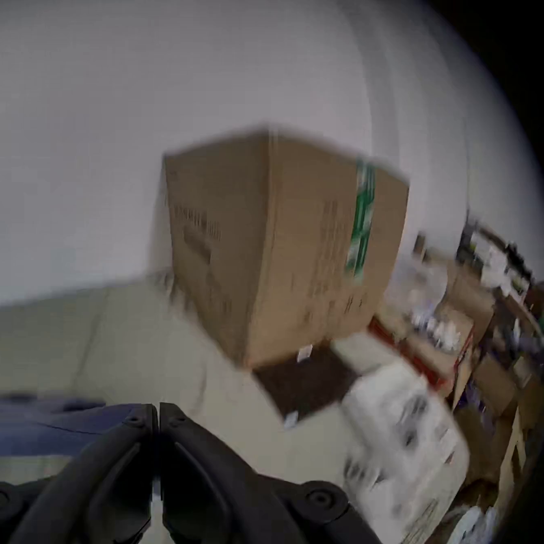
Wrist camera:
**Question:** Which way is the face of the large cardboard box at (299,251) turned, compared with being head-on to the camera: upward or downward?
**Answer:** Downward

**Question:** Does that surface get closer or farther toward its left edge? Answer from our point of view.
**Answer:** Closer

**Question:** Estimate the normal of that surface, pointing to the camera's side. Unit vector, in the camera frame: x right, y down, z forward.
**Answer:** (0.55, 0.42, -0.72)

